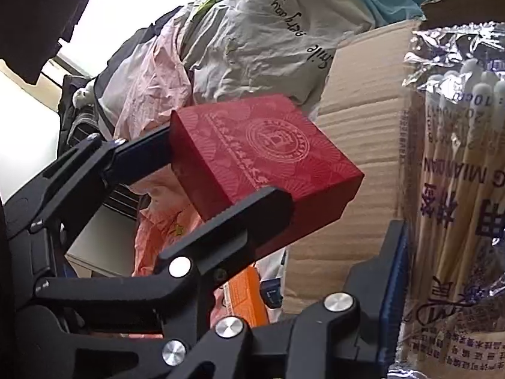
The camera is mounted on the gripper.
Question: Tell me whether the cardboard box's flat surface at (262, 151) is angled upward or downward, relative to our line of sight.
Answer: Up

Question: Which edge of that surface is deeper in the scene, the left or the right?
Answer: Right

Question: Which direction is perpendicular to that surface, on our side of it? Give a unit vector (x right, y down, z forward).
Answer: (0.19, -0.67, -0.72)

